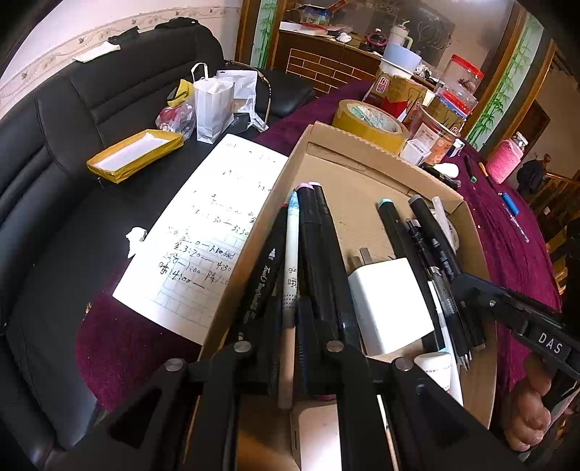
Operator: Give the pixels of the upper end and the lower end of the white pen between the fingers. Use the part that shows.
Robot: (293, 191) and (285, 409)
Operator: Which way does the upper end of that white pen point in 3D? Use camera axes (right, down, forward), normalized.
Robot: (0.03, -0.86, 0.50)
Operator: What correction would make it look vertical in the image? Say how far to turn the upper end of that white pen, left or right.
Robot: Turn it left by 2°.
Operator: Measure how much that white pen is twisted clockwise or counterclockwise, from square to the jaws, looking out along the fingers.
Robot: Clockwise by 3°.
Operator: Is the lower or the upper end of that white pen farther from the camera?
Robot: The upper end.
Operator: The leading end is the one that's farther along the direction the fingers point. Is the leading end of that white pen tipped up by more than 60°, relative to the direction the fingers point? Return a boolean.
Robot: False
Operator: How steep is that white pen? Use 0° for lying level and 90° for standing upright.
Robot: 1°.
